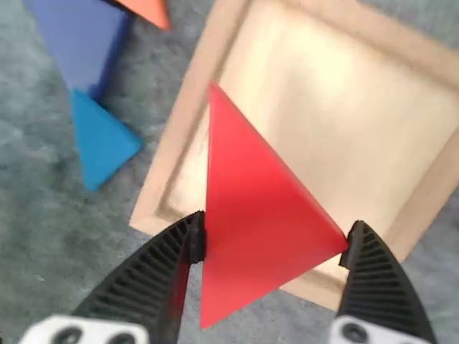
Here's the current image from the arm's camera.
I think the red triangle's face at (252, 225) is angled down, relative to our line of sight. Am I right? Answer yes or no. Yes
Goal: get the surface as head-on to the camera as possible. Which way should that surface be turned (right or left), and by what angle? Turn it right by 2 degrees
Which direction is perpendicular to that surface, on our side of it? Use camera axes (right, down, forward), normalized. x=-0.09, y=0.45, z=-0.89
